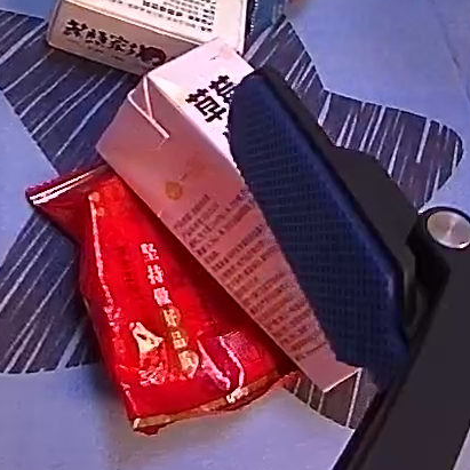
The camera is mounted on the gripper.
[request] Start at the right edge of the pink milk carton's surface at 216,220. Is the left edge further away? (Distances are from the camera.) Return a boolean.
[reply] true
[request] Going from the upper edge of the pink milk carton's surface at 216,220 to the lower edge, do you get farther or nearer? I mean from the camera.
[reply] farther
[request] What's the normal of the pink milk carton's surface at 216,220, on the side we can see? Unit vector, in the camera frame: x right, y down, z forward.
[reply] x=-0.49, y=0.43, z=-0.76
